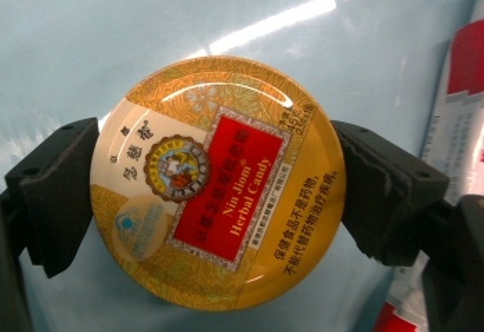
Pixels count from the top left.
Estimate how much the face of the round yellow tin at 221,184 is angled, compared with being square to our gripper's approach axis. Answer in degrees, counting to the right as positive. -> -2
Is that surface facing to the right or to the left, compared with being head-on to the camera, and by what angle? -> right by 4°
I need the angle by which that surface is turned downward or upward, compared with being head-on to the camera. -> down by 4°
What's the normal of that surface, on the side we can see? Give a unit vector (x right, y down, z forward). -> [0.14, 0.01, -0.99]
